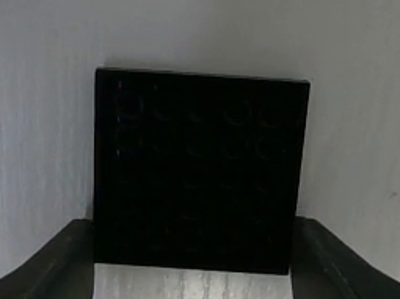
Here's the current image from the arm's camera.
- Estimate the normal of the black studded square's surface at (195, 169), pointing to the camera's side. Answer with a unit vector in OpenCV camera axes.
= x=-0.02, y=0.28, z=-0.96
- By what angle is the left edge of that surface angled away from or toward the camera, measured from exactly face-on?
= away by 1 deg
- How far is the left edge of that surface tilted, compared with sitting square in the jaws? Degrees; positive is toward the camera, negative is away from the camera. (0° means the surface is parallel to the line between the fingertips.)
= -1
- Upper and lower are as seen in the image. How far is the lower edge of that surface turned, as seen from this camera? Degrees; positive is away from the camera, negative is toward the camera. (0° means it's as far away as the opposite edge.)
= 18
